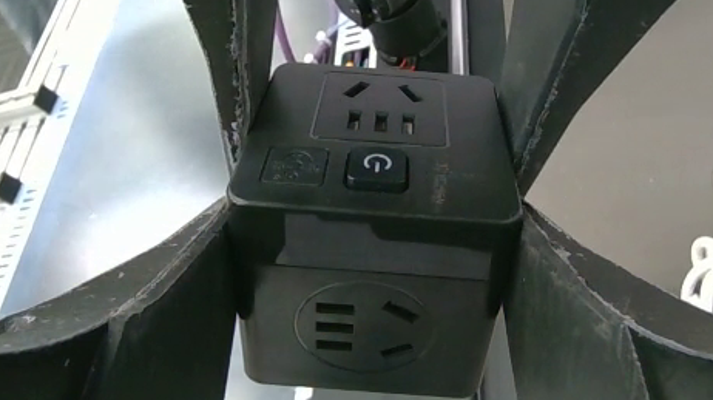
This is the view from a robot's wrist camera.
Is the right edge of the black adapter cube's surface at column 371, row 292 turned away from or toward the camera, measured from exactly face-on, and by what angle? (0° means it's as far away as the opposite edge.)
Toward the camera by 5 degrees
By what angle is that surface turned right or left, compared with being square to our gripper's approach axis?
Left by 2 degrees
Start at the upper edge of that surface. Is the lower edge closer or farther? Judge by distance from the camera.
Farther
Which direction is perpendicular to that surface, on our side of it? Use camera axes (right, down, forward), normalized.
[-0.08, 0.63, -0.77]
